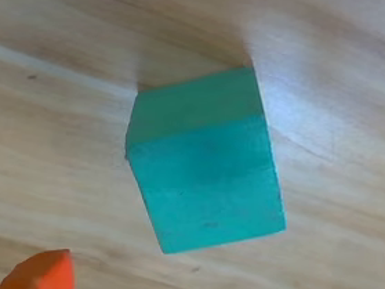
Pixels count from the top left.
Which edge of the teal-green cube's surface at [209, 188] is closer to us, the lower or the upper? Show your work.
Normal (right, down, forward): [0.00, 0.43, -0.90]
Result: Upper
